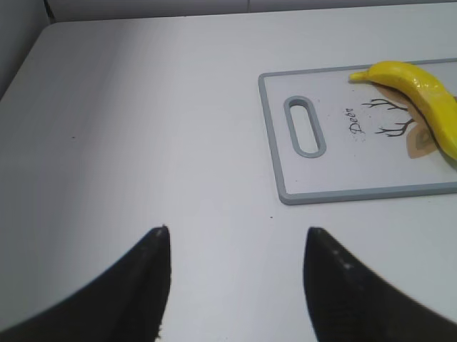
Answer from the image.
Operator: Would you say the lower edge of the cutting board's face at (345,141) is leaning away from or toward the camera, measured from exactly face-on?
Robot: Toward
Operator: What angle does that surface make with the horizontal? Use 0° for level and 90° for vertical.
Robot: 0°
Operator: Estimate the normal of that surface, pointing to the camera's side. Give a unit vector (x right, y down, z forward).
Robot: (-0.05, -0.61, -0.79)
